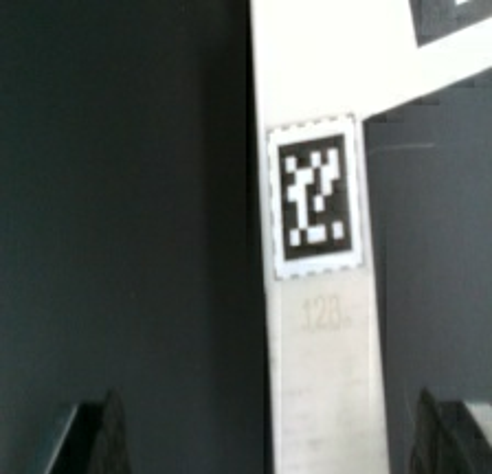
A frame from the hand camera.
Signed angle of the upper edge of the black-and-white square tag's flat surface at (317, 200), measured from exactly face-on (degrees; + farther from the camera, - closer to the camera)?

13

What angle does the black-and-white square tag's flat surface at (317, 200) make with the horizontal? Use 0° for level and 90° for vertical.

1 degree

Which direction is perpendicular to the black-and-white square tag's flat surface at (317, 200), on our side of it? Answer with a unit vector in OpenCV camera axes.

x=-0.06, y=-0.17, z=-0.98

